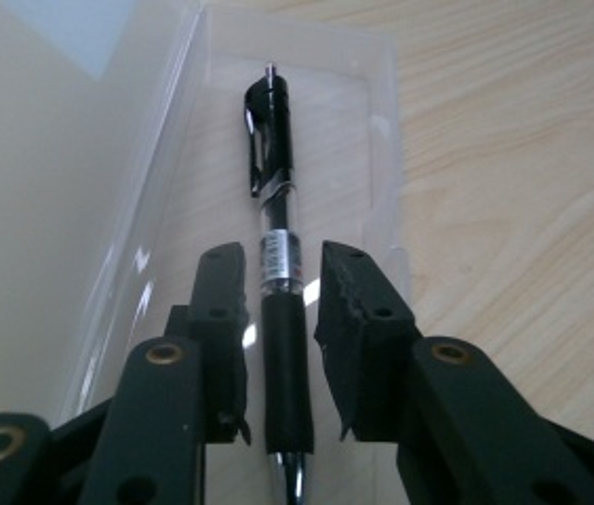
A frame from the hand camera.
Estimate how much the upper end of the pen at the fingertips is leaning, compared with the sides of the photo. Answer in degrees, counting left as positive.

4

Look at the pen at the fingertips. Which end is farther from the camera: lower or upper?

Upper

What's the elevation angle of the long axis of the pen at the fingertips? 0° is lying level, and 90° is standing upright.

1°

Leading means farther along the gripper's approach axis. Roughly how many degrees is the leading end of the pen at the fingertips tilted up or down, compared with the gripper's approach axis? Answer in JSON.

{"direction": "up", "degrees": 43}

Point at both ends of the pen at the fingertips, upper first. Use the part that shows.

(x=266, y=64) and (x=295, y=504)

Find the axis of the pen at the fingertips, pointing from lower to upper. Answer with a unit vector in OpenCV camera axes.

(-0.08, -0.87, 0.48)

